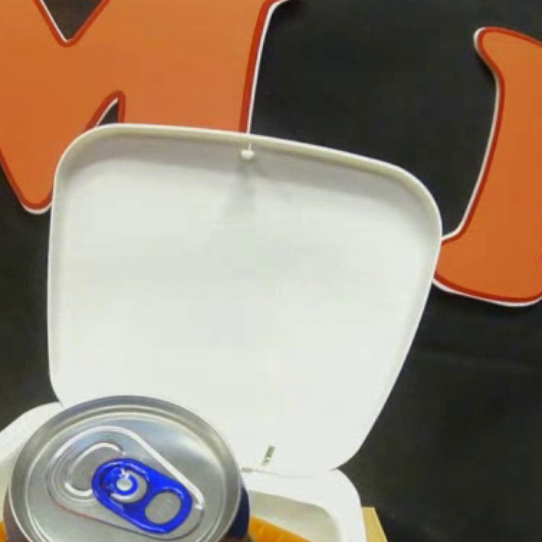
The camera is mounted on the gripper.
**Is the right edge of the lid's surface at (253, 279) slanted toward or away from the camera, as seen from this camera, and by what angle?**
Toward the camera by 5 degrees.

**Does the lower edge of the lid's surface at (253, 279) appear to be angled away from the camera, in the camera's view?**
Yes.

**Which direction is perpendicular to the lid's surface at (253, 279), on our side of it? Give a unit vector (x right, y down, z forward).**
[-0.05, 0.24, -0.97]

